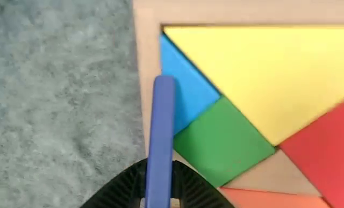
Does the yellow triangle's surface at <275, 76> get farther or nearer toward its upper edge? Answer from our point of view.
nearer
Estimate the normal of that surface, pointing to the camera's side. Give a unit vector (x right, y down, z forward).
[-0.14, 0.36, -0.92]
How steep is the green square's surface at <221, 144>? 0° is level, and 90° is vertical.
4 deg
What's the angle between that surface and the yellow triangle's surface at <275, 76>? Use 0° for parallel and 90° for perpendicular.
0 deg
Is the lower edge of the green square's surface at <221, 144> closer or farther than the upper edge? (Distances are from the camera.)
farther
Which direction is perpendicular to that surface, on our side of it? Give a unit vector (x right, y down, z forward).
[-0.15, 0.36, -0.92]
